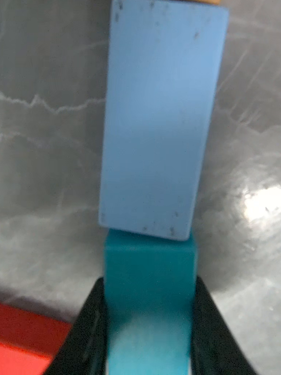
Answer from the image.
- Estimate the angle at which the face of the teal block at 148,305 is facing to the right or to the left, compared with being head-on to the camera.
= Right by 1°
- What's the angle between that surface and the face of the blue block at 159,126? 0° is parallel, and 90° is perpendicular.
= 9°
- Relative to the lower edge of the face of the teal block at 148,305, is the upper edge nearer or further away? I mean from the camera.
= Nearer
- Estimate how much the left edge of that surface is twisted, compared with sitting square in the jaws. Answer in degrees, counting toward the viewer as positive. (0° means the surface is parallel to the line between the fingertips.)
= -1
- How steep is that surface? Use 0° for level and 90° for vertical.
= 9°
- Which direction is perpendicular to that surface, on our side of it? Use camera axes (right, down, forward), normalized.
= [0.00, 0.29, -0.96]
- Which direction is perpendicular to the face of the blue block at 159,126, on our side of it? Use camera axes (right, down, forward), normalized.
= [-0.12, 0.39, -0.91]
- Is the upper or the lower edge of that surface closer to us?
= Upper
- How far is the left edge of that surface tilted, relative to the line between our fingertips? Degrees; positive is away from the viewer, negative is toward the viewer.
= 7
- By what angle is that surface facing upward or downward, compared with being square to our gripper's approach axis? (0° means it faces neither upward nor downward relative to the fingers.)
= Up by 10°
